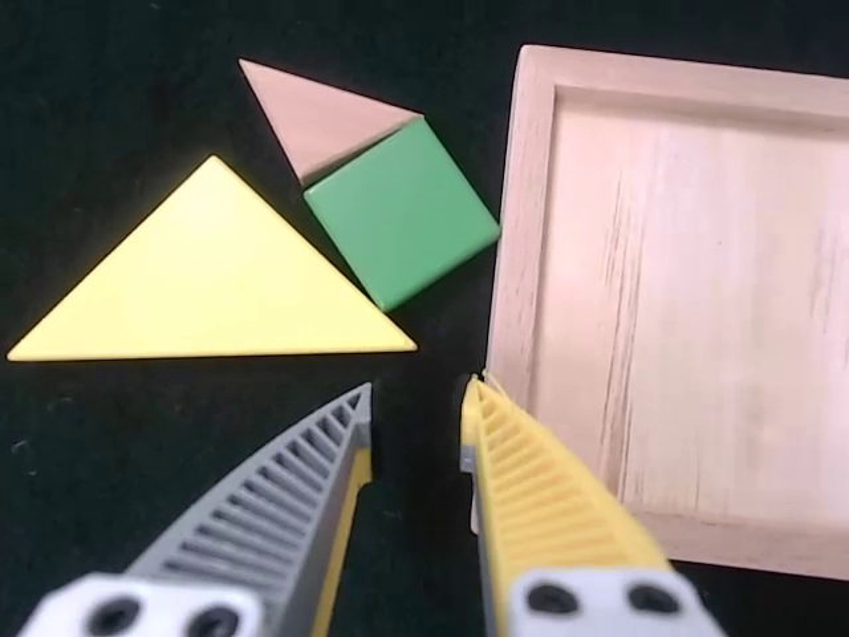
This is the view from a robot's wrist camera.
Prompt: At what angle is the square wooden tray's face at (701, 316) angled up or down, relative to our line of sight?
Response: Up by 9°.

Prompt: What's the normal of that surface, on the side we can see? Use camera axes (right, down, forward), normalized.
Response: x=0.00, y=-0.15, z=-0.99

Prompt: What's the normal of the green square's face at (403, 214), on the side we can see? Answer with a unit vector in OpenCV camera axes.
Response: x=0.01, y=-0.14, z=-0.99

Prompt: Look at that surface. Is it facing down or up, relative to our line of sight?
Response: Up.

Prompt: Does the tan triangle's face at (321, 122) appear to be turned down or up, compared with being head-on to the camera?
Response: Up.

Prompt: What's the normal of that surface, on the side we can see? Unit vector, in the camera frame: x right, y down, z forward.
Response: x=-0.02, y=-0.20, z=-0.98

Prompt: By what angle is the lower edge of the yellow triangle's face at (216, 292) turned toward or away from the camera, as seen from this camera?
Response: Toward by 11°.

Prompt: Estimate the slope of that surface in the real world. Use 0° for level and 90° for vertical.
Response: 0°.

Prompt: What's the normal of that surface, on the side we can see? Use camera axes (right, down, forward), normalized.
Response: x=-0.01, y=-0.14, z=-0.99

